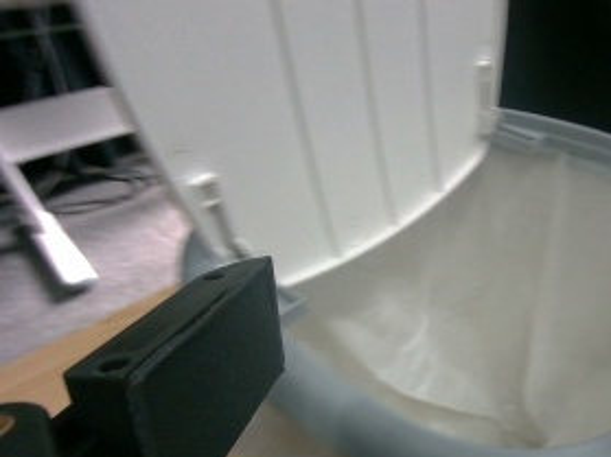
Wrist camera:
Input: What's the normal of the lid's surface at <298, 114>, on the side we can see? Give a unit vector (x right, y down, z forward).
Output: [0.59, 0.27, -0.76]
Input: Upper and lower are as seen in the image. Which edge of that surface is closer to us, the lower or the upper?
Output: the upper edge
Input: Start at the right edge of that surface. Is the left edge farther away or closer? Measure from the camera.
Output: closer
